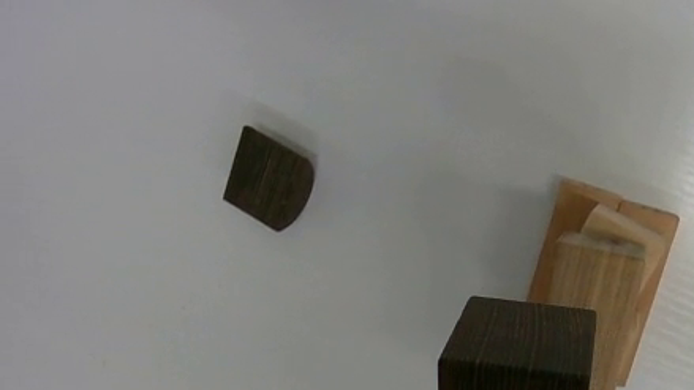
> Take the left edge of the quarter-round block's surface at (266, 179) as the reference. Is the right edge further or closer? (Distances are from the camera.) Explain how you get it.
Normal (right, down, forward): (-0.42, 0.05, -0.90)
Result: Closer
